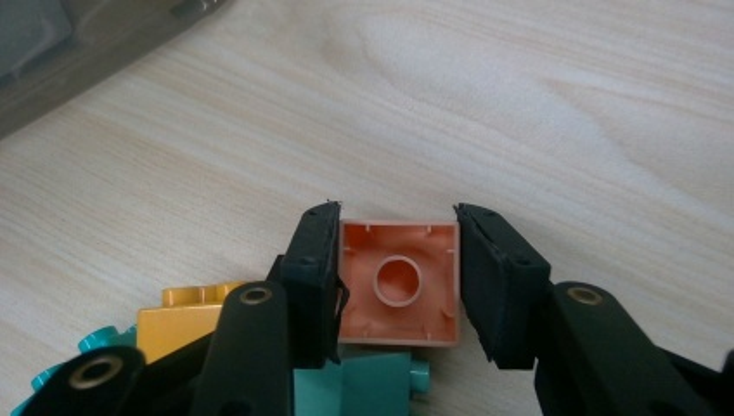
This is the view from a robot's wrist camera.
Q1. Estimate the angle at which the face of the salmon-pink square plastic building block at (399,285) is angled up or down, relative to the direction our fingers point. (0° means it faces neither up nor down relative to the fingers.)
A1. Up by 29 deg.

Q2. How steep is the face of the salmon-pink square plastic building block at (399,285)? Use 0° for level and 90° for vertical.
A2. 2 deg.

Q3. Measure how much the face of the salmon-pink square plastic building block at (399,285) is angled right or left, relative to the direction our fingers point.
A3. Left by 6 deg.

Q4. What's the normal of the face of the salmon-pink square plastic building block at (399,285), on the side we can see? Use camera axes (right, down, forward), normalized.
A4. [-0.08, -0.19, -0.98]

